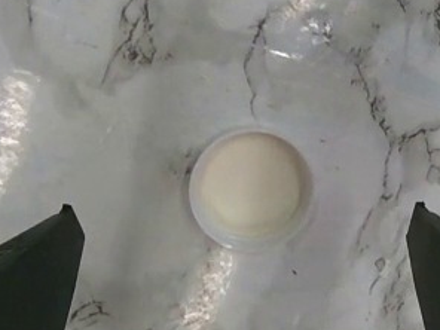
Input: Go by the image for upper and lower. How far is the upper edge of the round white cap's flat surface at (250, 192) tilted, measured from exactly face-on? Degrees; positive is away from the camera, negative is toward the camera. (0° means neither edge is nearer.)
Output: -15
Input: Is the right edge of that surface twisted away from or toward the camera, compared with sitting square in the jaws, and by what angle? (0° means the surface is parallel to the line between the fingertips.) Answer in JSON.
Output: {"direction": "away", "degrees": 6}
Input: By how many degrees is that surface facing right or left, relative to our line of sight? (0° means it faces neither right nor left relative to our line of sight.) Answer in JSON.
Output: {"direction": "right", "degrees": 4}
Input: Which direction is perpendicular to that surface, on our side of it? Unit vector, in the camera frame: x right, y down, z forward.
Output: x=0.02, y=0.21, z=-0.98
